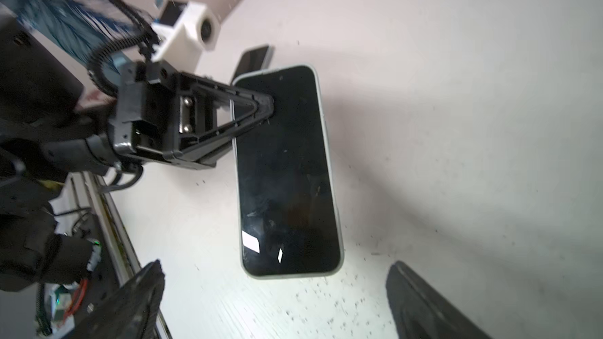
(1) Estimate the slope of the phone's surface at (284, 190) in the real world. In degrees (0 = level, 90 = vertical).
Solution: 26 deg
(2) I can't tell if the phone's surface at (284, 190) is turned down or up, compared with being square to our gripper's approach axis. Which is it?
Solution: up
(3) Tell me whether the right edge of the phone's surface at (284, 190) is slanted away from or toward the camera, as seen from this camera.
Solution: toward the camera
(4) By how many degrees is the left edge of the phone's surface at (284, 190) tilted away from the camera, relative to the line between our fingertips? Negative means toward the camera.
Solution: 14
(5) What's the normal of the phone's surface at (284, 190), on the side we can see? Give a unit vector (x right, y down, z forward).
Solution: (-0.12, -0.08, -0.99)
